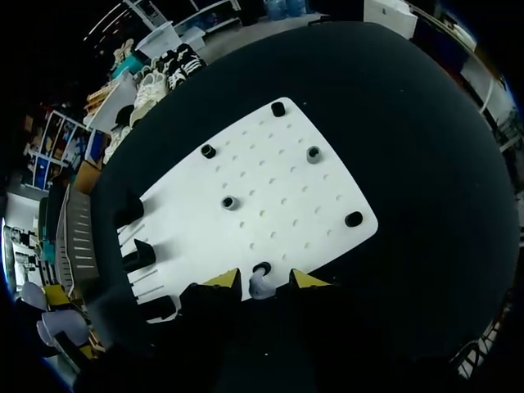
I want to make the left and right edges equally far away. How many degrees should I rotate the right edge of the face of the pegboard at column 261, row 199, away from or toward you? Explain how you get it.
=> Normal (right, down, forward): [-0.26, -0.21, -0.94]
Result: turn it away from me by 16°
